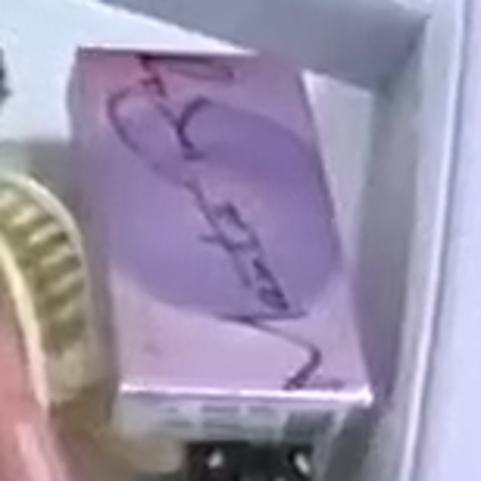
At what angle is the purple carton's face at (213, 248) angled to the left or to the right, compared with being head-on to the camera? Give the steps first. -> Normal (right, down, forward): x=0.21, y=-0.61, z=-0.76
Result: 14° to the right
